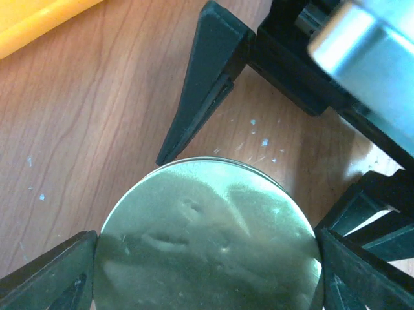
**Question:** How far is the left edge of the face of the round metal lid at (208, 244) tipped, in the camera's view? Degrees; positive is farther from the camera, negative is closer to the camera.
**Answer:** 1

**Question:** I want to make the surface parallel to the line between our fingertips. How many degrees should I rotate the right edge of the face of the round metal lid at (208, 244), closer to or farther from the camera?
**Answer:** turn it farther from the camera by 2°

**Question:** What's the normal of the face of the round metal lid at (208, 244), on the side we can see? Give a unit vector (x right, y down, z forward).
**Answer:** (-0.03, -0.09, -1.00)

